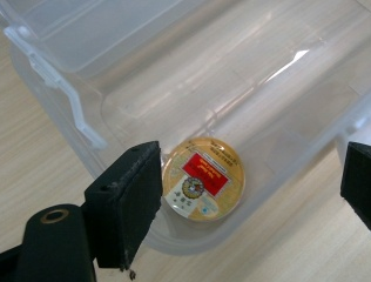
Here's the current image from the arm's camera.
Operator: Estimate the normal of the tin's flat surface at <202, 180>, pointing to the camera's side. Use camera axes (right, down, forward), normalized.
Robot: x=-0.15, y=-0.27, z=-0.95
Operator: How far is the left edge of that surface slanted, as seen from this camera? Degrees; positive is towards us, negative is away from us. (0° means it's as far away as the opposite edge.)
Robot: -5
